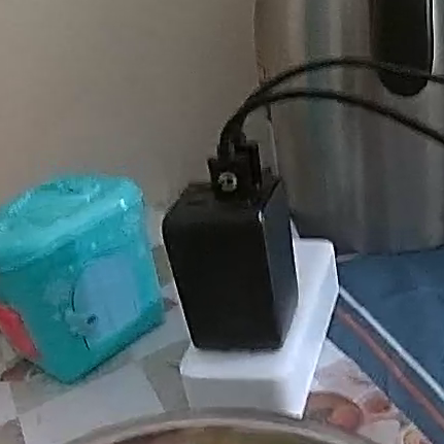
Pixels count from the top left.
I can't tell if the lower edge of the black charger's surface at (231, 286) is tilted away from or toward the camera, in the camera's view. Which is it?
away from the camera

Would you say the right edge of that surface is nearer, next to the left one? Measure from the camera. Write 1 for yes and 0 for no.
1

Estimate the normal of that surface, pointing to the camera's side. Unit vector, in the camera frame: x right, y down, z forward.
x=-0.22, y=0.47, z=-0.86

